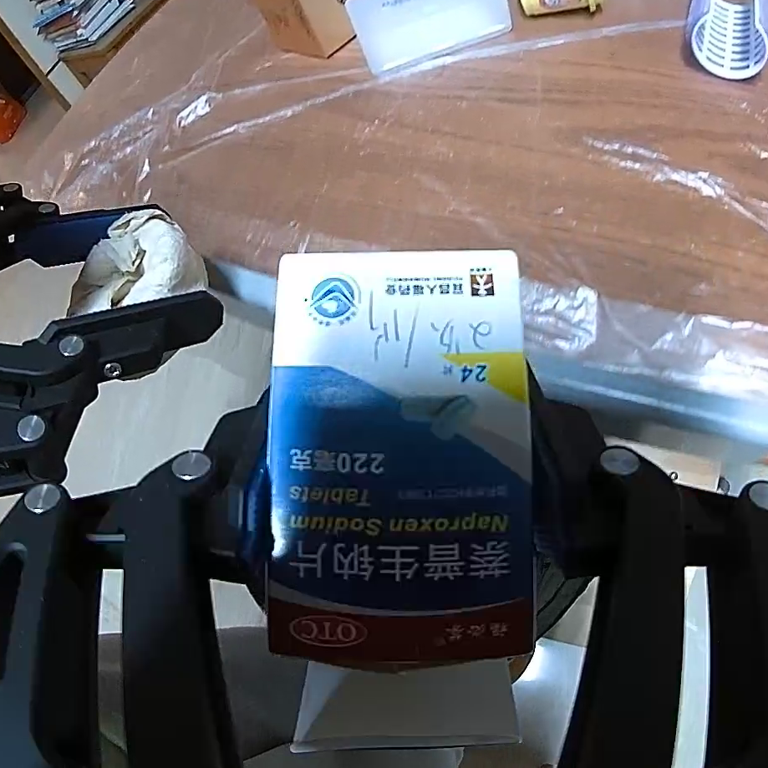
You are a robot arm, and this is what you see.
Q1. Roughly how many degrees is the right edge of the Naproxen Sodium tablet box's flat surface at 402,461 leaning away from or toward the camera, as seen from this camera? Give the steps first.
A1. Normal (right, down, forward): (-0.10, -0.21, -0.97)
Result: 4° toward the camera.

